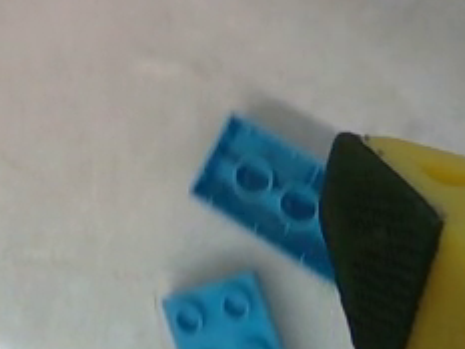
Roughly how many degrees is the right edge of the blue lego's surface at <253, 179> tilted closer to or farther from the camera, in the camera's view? Closer to the camera by 3°
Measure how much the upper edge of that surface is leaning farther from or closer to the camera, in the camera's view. 0°
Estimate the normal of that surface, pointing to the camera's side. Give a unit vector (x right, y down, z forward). x=-0.08, y=0.00, z=-1.00
